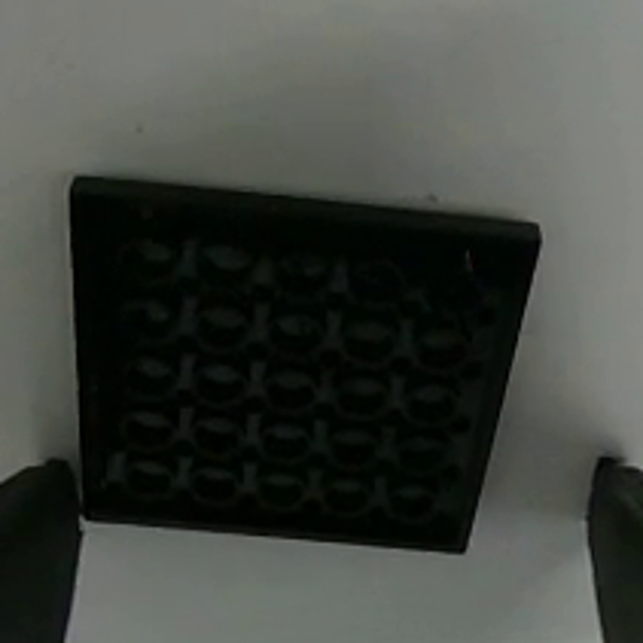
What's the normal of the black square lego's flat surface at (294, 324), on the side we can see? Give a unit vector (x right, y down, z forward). (-0.04, 0.56, -0.83)
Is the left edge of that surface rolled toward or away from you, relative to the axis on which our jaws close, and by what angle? 0°.
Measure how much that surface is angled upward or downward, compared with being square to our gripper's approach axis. Upward by 15°.
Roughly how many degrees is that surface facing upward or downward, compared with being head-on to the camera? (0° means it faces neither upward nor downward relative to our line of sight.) Downward by 34°.
